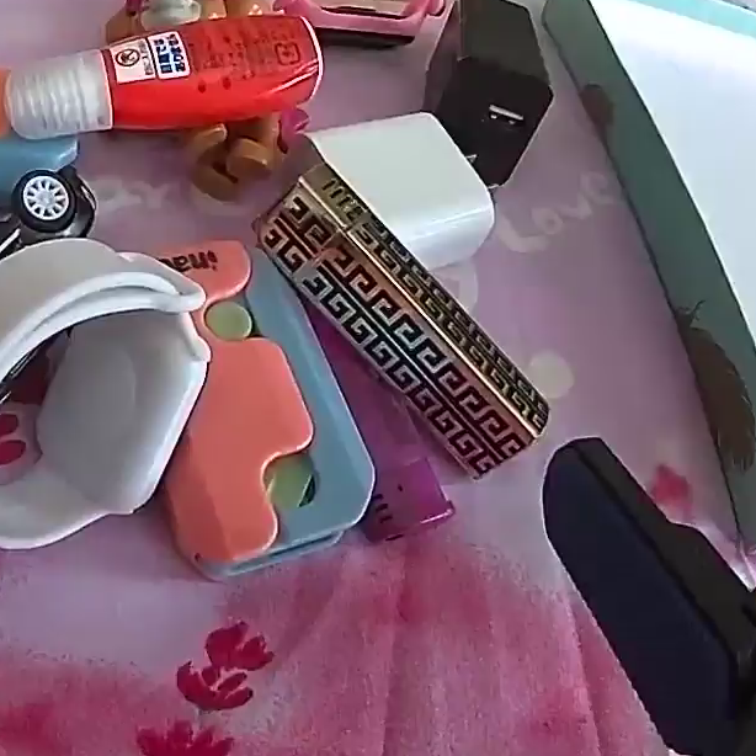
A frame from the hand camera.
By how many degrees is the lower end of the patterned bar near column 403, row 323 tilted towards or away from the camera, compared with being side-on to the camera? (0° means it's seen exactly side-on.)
Away by 4°.

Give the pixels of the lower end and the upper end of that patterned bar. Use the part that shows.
column 519, row 455 and column 285, row 193

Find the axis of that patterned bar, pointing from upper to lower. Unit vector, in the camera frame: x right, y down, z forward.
x=0.66, y=0.74, z=0.10

